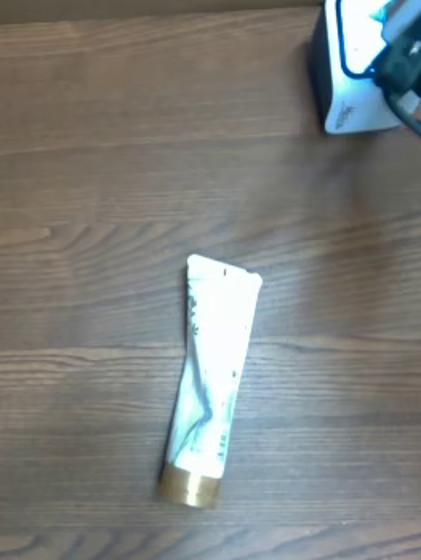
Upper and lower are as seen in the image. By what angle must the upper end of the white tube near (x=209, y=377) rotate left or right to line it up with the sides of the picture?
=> Turn it left by 10 degrees.
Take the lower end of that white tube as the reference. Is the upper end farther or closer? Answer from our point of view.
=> Farther.
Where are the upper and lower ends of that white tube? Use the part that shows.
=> (x=229, y=260) and (x=187, y=504)
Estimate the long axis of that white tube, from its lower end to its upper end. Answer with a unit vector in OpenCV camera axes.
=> x=0.17, y=-0.92, z=0.34
